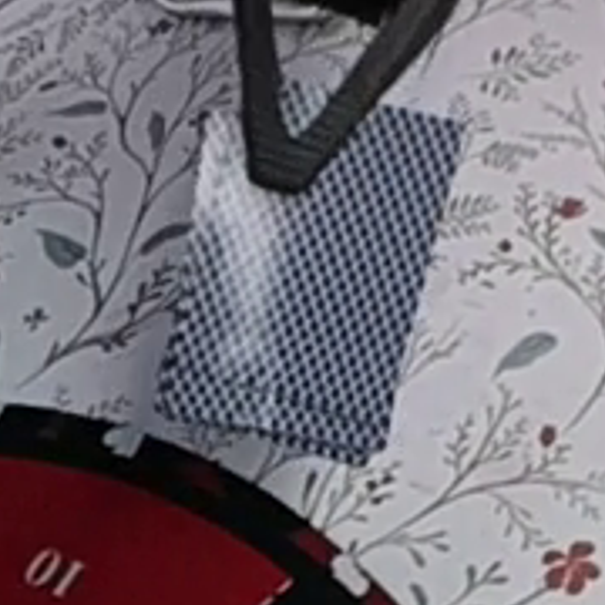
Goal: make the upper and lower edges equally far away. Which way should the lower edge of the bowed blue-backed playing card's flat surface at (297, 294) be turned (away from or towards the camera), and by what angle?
turn it away from the camera by 6 degrees
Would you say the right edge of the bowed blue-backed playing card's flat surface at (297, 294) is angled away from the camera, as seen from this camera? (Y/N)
N
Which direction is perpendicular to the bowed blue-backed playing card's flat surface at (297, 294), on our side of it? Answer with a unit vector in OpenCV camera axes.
x=-0.14, y=-0.10, z=-0.99
